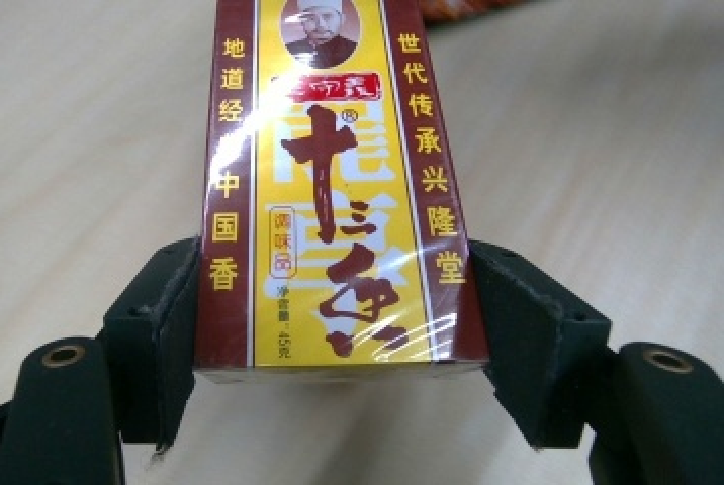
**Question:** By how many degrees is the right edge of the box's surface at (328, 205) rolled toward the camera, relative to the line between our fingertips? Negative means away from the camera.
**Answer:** 1

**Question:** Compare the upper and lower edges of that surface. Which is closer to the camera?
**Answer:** the lower edge

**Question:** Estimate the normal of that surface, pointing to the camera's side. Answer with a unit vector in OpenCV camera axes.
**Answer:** x=0.12, y=-0.39, z=-0.91

